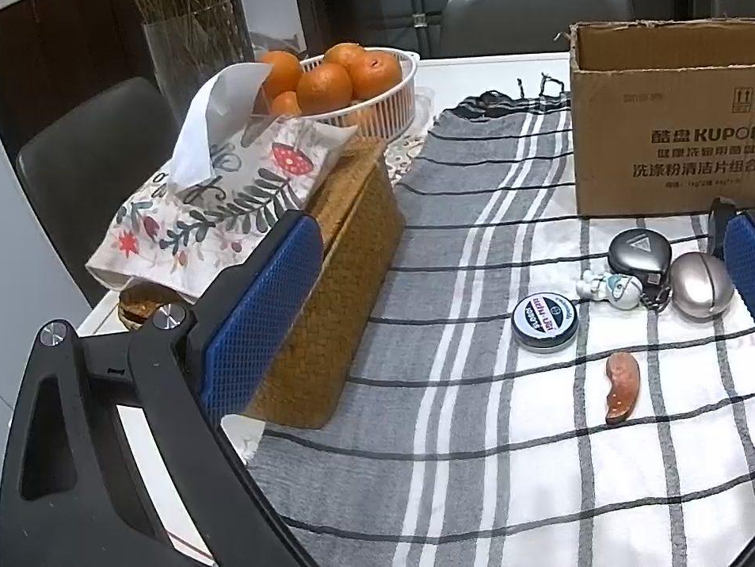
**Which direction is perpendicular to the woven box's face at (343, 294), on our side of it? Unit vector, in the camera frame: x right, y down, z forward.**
(0.92, 0.03, -0.40)

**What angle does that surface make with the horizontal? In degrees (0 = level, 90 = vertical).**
89°

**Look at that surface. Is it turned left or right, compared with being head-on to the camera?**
Right

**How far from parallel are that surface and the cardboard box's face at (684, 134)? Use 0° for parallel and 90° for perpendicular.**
81°

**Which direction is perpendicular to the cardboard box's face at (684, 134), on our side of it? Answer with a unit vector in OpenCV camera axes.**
(-0.44, 0.70, -0.56)

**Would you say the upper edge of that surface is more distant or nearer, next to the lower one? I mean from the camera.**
Nearer

